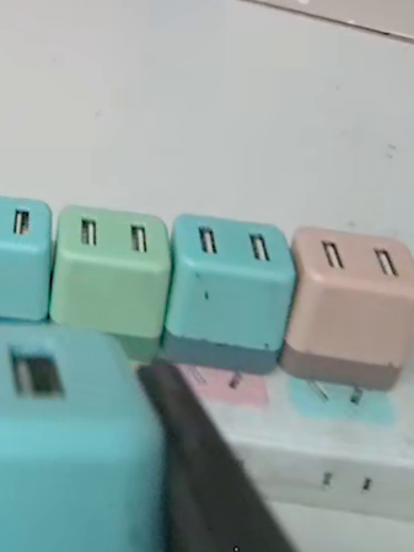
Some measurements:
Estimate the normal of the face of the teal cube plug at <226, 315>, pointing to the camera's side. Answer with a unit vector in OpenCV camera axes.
[0.09, 0.70, -0.70]
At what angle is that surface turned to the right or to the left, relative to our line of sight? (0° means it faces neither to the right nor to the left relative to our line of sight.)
Right by 8 deg
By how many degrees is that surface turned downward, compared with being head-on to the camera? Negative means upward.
47
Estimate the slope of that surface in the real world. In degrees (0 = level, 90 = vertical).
89 deg
